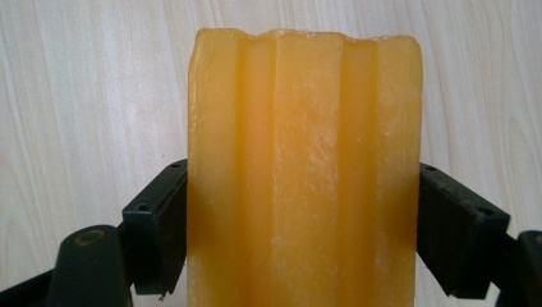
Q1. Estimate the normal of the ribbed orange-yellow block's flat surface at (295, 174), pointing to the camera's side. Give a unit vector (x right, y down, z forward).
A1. x=0.00, y=0.01, z=-1.00

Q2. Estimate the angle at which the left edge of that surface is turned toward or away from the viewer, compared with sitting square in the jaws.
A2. 1° away

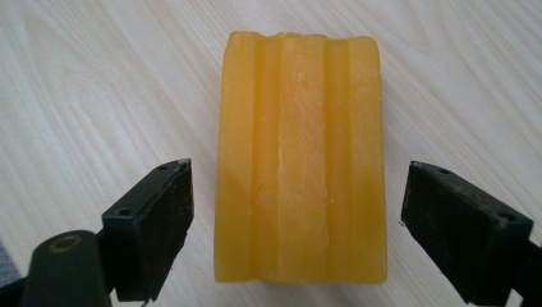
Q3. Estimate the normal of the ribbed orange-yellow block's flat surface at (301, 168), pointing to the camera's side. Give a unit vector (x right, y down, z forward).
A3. x=0.01, y=-0.11, z=-0.99

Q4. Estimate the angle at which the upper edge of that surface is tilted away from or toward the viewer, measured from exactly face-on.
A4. 4° away

